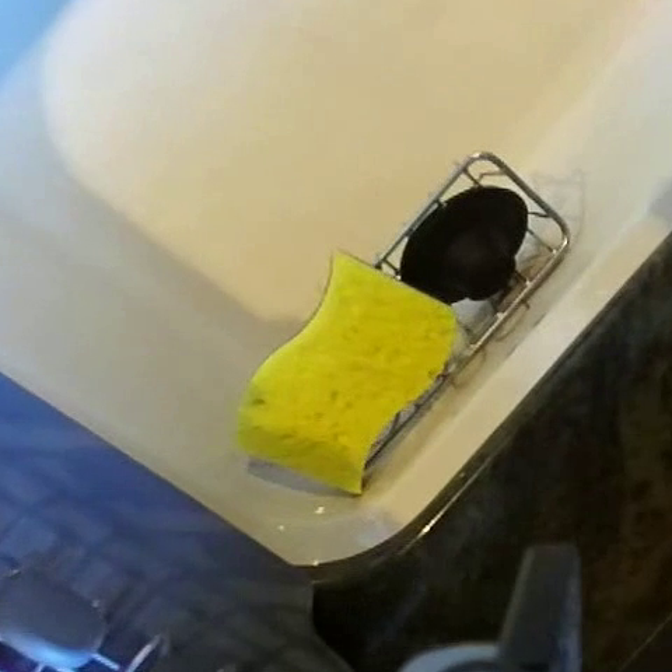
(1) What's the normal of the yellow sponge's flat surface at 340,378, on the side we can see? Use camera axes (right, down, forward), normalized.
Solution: (-0.13, 0.11, -0.99)
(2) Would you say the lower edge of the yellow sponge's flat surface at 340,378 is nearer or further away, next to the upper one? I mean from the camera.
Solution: Further away.
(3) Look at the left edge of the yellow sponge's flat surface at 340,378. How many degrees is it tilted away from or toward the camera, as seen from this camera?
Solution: 7° away.
